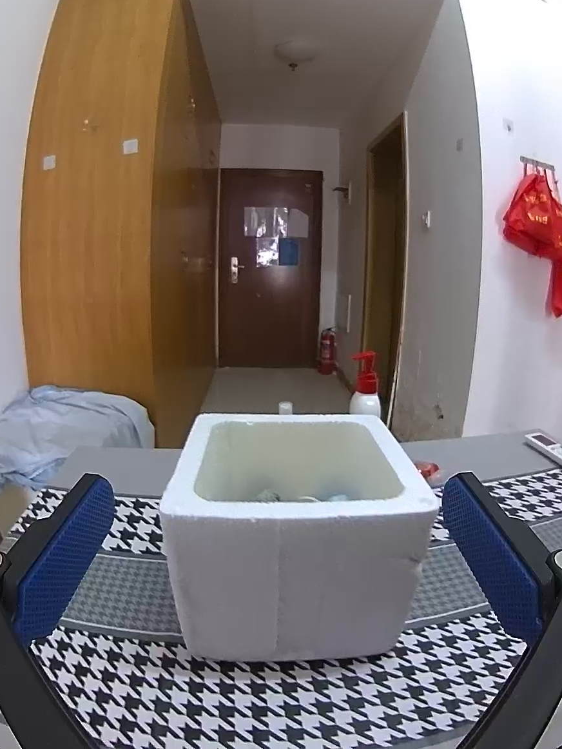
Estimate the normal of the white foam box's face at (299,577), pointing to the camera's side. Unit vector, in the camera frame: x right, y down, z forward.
x=0.05, y=0.26, z=-0.96
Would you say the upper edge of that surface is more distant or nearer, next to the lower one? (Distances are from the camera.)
Nearer
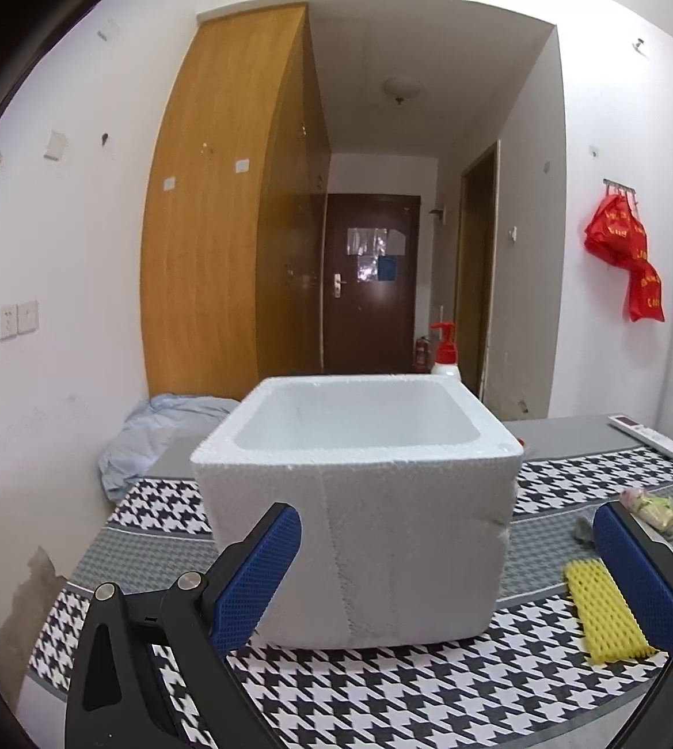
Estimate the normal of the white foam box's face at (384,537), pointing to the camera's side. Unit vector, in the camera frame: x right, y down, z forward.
x=-0.07, y=0.24, z=-0.97
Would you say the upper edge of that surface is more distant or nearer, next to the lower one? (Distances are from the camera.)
Nearer
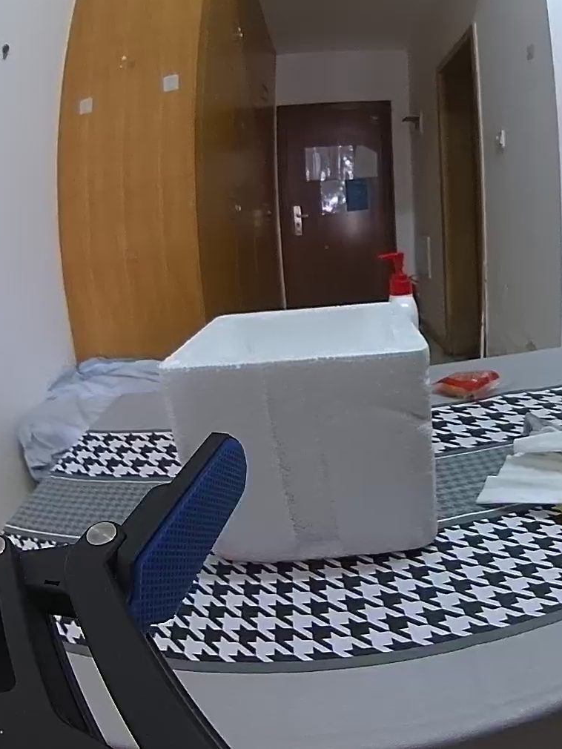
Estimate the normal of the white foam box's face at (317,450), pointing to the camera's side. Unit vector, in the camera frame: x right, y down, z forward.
x=-0.11, y=0.33, z=-0.94
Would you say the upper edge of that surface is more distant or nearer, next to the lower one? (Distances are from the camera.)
Nearer
